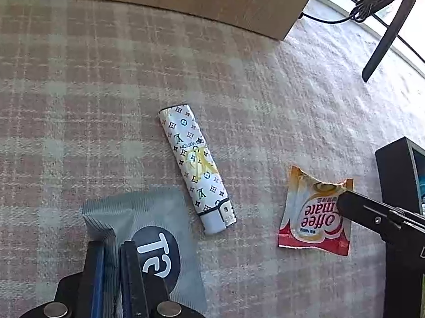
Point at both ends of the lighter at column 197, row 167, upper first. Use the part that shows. column 169, row 105 and column 223, row 230
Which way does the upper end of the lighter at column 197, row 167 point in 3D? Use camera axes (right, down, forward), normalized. x=-0.40, y=-0.91, z=0.12
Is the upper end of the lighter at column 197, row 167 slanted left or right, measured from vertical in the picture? left
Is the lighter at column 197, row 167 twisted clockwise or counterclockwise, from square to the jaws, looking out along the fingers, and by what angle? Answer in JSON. {"direction": "counterclockwise", "degrees": 23}
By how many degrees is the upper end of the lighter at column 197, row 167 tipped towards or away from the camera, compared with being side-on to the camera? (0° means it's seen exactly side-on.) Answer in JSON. {"direction": "away", "degrees": 7}
